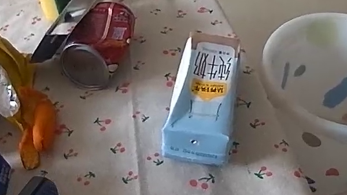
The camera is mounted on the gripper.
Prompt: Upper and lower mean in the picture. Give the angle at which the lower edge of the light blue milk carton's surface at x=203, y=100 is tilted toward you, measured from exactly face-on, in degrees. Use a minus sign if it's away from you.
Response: 46

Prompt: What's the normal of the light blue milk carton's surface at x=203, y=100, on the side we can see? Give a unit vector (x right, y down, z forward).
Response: (0.00, -0.72, -0.69)

